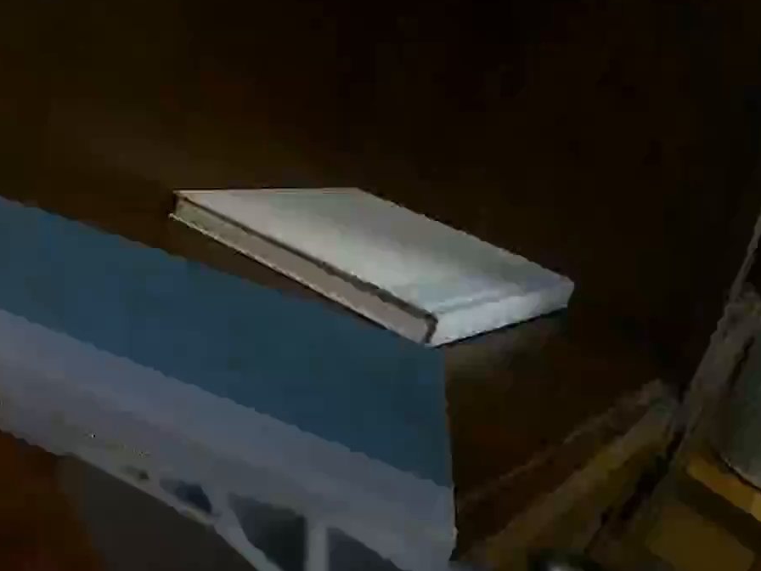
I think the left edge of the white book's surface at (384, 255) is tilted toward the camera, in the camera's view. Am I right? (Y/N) Y
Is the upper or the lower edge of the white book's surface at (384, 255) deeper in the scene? the upper edge
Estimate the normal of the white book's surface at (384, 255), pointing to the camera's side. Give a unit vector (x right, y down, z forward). (0.34, -0.90, -0.27)
